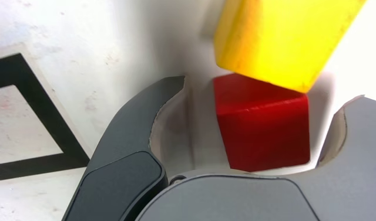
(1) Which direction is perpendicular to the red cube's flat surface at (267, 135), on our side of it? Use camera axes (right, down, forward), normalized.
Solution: [-0.09, 0.52, -0.85]
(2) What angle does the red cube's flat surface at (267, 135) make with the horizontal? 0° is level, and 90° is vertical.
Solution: 3 degrees.
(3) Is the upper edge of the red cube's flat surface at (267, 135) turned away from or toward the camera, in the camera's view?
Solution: Toward the camera.
